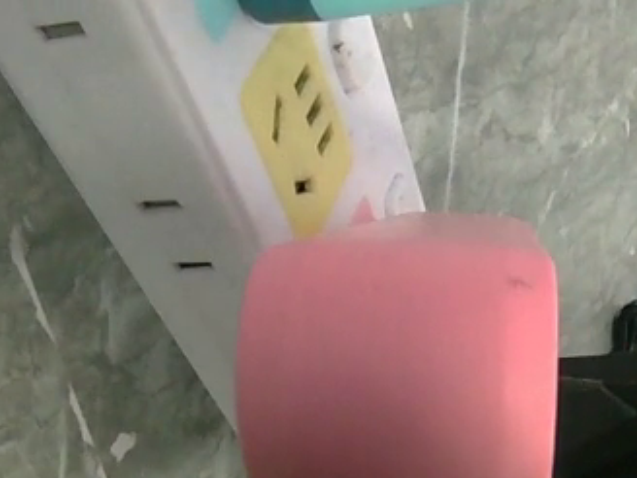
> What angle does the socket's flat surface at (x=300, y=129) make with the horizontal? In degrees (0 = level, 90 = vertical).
4°
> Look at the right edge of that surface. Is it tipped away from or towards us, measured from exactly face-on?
Away
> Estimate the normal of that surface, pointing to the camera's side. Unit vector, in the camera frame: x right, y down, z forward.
x=0.76, y=0.07, z=-0.65
